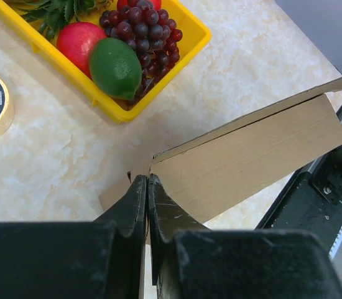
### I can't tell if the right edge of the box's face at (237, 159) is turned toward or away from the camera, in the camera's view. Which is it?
away from the camera

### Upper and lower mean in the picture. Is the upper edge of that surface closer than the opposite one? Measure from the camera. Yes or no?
no

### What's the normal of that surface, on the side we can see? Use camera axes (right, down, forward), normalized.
[0.36, -0.25, -0.90]

